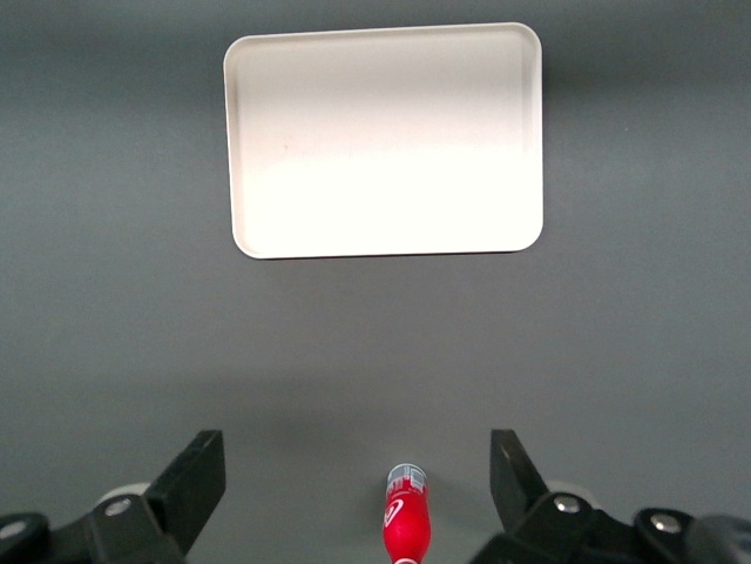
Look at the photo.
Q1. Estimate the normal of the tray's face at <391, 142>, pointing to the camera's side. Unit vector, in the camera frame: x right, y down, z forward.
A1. [-0.05, 0.09, -0.99]

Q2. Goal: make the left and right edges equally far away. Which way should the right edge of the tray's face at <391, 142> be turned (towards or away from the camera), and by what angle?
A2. turn it 1° away from the camera

